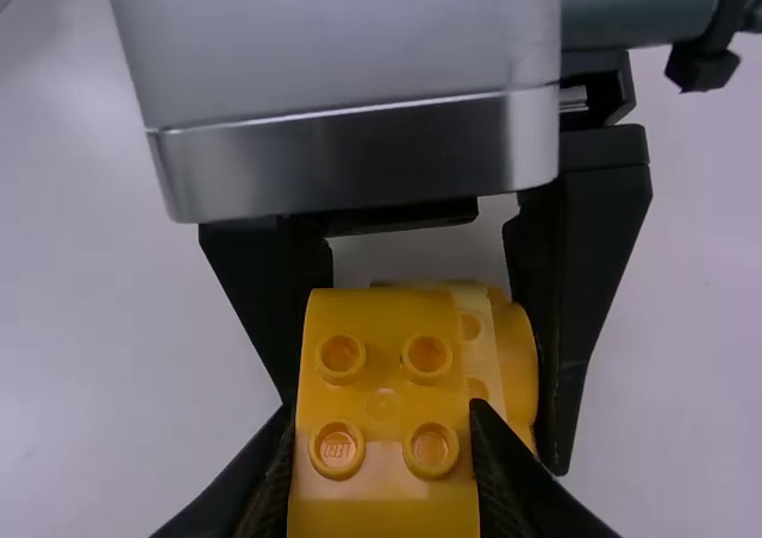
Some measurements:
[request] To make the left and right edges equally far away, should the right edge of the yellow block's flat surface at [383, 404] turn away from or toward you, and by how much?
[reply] turn it toward me by 2°
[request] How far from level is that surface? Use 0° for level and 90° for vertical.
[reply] 5°
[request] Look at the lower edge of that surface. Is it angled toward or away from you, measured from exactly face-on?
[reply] toward me
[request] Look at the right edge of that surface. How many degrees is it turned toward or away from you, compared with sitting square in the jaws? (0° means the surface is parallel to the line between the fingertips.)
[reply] away from me by 3°
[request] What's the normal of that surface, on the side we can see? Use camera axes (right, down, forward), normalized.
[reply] (0.03, -0.56, -0.83)
